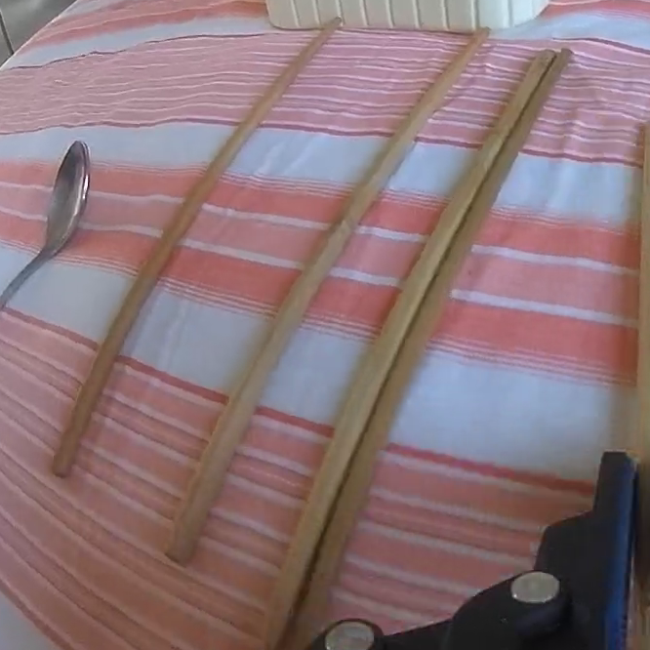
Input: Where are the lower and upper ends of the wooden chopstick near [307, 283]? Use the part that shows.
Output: [176, 561] and [487, 31]
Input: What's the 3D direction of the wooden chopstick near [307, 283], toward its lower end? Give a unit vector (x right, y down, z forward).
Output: (-0.44, 0.79, -0.43)
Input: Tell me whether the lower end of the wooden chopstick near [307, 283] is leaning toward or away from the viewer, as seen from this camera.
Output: toward the viewer
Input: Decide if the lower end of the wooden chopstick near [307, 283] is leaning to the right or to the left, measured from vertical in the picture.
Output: to the left
